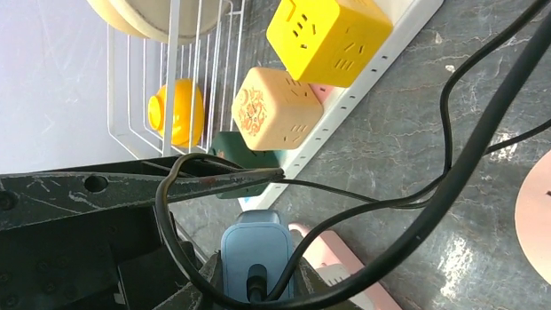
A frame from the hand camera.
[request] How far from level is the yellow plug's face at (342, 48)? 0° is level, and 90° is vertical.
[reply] 88 degrees
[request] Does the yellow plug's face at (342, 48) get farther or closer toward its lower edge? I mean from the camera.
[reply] Farther
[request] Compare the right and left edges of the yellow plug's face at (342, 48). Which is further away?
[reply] Right
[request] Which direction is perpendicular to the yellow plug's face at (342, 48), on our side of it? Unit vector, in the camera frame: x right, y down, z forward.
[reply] x=0.43, y=0.74, z=-0.52
